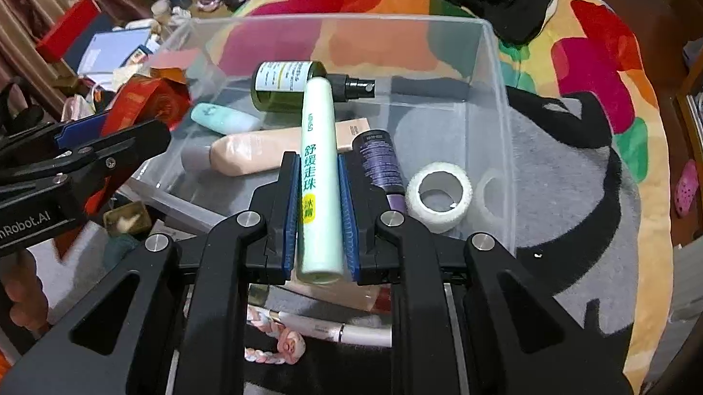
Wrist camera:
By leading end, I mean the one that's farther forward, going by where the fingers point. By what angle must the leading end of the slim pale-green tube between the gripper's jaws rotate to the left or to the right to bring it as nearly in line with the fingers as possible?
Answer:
Turn it to the left by 1 degree.
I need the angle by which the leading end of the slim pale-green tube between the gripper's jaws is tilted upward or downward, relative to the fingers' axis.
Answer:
Upward by 25 degrees.
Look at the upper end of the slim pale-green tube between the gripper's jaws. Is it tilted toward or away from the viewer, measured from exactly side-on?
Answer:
Away from the viewer.
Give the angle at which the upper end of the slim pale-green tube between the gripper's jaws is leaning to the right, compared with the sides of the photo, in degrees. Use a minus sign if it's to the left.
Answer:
0
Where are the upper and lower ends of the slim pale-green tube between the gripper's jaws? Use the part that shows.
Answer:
x=319, y=77 and x=320, y=284
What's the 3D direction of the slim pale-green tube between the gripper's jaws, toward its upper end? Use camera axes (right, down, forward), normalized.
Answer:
[-0.07, -0.88, 0.48]
